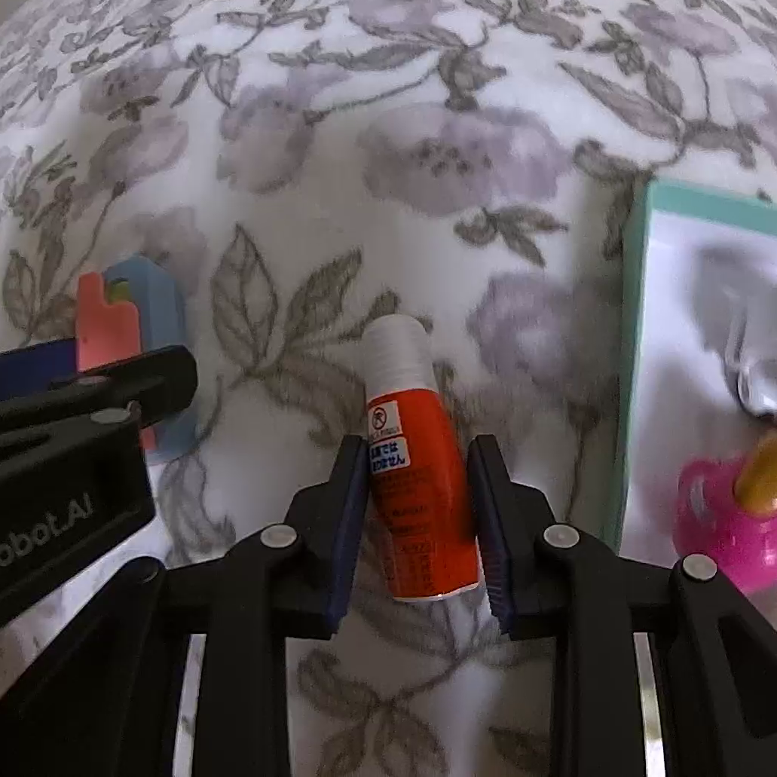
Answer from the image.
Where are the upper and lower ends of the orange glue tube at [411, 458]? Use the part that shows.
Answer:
[383, 316] and [440, 599]
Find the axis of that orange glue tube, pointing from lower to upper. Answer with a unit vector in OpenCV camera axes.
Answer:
[-0.17, -0.92, 0.36]
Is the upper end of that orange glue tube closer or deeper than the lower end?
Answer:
deeper
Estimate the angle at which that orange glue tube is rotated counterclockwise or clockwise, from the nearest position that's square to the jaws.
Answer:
counterclockwise by 15°
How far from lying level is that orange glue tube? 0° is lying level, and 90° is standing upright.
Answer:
8°
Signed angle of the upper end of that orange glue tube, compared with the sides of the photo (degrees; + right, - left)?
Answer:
-11
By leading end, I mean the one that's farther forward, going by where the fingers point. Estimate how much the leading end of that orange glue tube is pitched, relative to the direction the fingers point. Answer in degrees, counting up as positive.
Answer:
47
